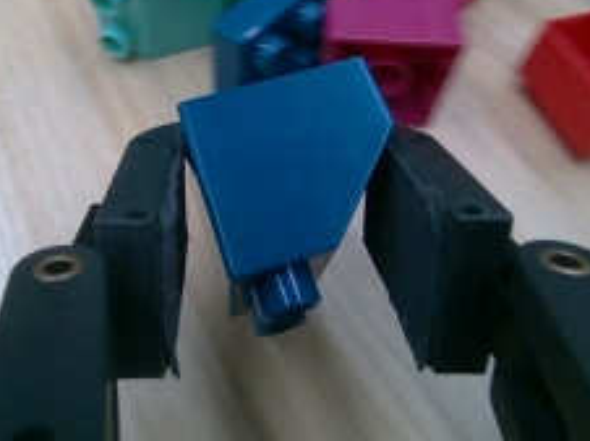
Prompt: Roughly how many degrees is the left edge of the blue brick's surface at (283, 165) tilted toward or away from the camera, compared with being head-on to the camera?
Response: Toward the camera by 6 deg.

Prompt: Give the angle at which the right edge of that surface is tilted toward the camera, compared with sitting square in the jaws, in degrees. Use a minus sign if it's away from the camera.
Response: -1

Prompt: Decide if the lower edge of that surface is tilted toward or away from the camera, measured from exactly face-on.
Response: Toward the camera.

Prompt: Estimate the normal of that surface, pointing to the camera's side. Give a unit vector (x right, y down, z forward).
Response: x=0.13, y=-0.22, z=-0.97

